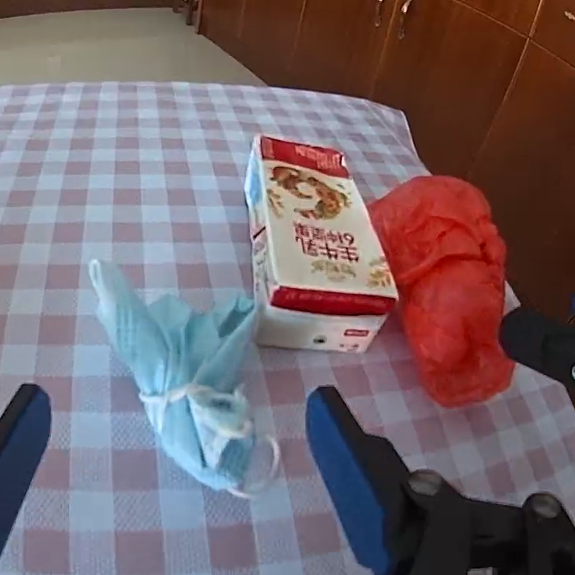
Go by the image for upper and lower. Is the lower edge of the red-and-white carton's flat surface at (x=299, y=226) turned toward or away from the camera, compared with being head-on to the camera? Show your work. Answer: Normal (right, down, forward): [0.33, -0.66, -0.68]
Result: toward the camera
